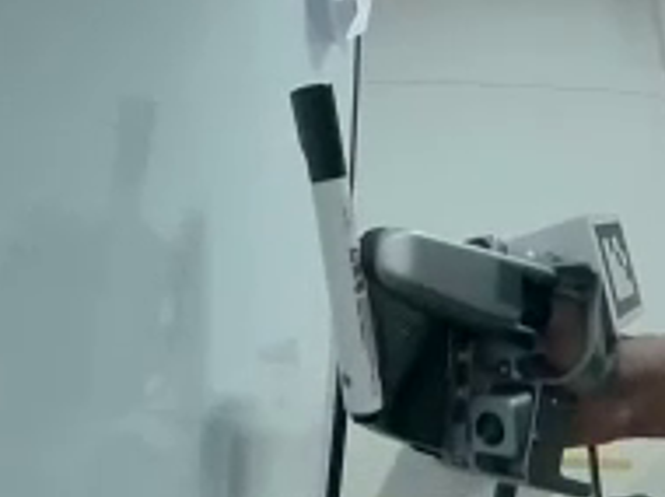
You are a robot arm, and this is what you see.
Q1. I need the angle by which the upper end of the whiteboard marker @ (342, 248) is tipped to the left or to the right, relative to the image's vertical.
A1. left by 10 degrees

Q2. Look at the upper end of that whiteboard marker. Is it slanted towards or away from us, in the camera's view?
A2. towards

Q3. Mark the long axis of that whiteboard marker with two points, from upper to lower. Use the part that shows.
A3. (312, 84) and (368, 415)

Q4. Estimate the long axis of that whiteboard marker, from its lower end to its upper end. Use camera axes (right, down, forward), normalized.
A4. (-0.17, -0.98, -0.14)

